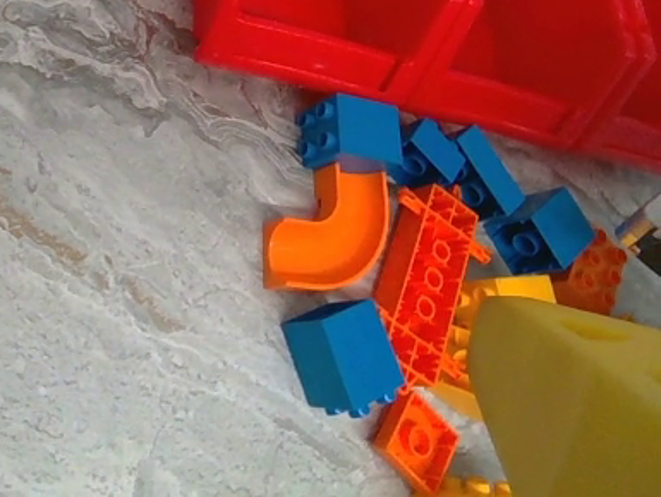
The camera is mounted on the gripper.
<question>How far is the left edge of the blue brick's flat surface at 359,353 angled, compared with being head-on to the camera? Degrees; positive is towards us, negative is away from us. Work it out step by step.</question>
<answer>Normal (right, down, forward): x=0.56, y=-0.15, z=-0.82
Result: 36</answer>
